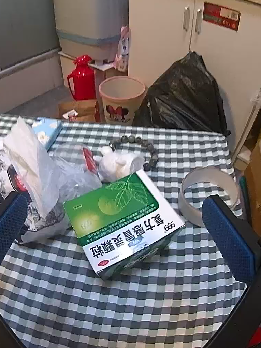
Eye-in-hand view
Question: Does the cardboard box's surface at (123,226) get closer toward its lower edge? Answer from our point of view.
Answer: Yep

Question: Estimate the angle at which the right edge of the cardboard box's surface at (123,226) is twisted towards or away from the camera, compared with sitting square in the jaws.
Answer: Towards the camera by 2 degrees

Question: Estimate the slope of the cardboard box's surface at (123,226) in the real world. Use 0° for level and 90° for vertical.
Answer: 2 degrees

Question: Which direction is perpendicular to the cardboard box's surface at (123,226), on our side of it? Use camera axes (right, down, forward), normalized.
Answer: (0.03, -0.58, -0.82)

